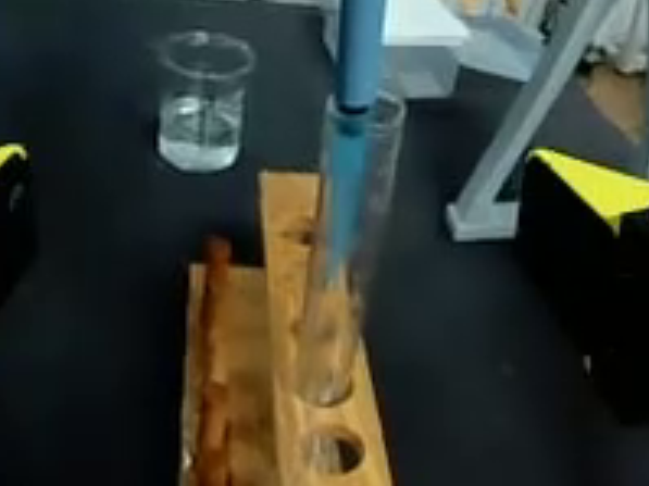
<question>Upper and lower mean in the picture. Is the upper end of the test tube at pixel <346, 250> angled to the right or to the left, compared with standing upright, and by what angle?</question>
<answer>2° to the left</answer>
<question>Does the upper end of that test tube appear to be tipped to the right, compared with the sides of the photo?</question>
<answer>Yes</answer>
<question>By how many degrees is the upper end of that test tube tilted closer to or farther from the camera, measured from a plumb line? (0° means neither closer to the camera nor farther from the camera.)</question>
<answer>3° closer to the camera</answer>
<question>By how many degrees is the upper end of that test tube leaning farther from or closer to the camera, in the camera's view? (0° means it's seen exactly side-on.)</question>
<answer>47° closer to the camera</answer>
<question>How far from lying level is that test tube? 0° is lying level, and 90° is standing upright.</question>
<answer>86°</answer>
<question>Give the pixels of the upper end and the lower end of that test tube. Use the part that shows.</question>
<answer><373, 93> and <314, 403></answer>
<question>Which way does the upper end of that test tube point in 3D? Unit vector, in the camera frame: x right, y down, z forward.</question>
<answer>[0.11, -0.72, -0.69]</answer>
